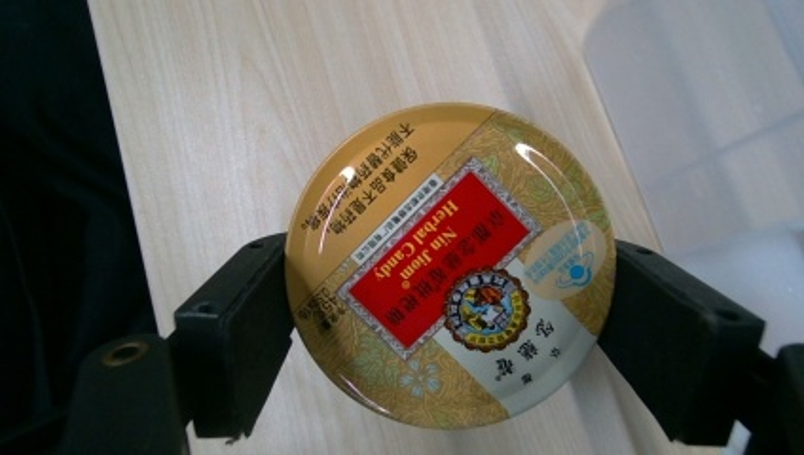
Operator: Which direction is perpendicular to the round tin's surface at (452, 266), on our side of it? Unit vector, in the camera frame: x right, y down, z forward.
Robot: (-0.02, 0.06, -1.00)
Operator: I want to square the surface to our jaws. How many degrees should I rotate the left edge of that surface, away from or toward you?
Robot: Turn it toward me by 2°
